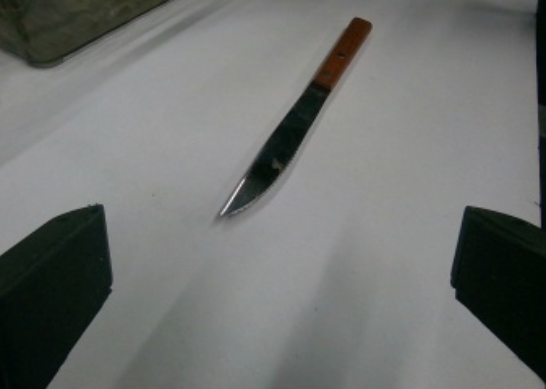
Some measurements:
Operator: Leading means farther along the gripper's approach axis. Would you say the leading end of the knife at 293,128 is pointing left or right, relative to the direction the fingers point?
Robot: Right
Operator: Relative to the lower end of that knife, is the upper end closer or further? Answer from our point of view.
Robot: Further
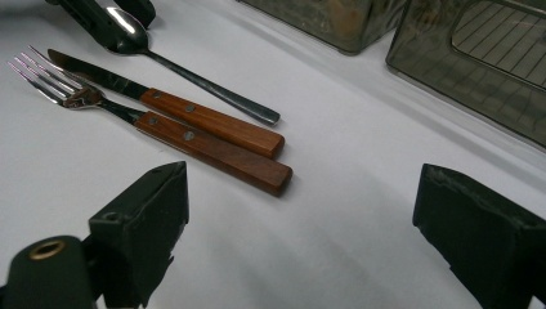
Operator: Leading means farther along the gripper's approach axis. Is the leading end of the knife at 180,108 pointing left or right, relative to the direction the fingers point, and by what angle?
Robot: 64° left
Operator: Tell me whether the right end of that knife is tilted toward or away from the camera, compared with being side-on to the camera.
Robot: Toward
